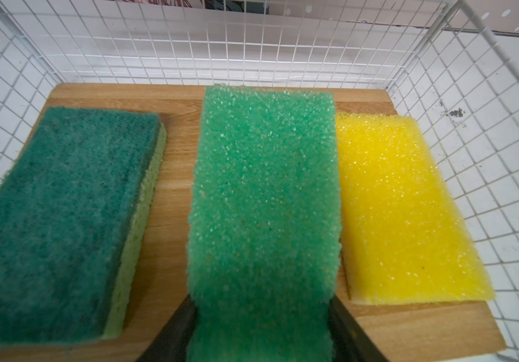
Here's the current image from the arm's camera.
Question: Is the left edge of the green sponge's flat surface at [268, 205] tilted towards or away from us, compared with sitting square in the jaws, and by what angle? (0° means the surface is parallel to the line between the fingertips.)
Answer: 3 deg towards

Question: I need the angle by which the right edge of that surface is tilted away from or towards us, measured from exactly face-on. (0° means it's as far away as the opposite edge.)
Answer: 6 deg away

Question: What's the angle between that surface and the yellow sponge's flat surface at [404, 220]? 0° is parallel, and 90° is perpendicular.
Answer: 8 deg

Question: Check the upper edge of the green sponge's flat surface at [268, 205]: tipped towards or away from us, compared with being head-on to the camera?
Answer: away

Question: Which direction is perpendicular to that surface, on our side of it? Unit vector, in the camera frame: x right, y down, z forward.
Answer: (0.06, -0.31, -0.95)

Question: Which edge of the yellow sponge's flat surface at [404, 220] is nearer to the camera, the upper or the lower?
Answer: lower

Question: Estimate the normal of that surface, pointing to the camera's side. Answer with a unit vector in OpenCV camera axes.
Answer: (0.07, -0.43, -0.90)

